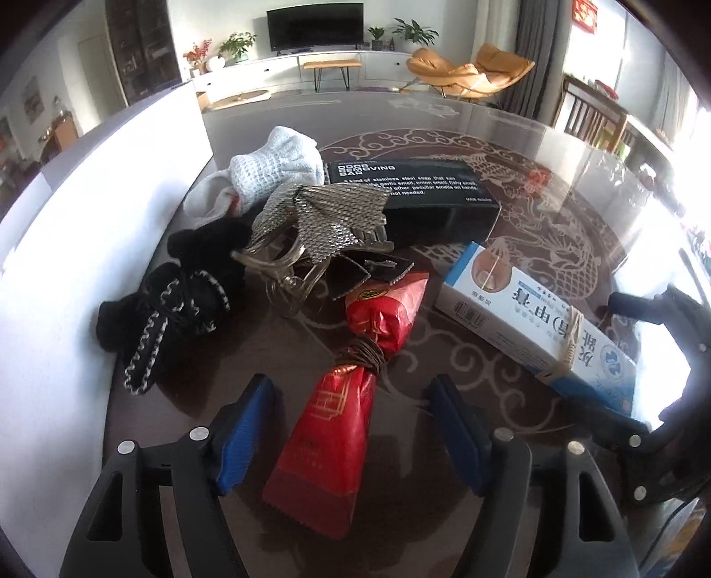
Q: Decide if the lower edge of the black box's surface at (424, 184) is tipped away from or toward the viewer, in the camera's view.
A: Toward
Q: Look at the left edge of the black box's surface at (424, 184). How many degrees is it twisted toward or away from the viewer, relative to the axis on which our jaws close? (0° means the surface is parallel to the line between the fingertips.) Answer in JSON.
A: {"direction": "away", "degrees": 1}
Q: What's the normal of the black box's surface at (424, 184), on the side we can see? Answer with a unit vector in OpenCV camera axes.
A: [0.01, -0.55, -0.83]
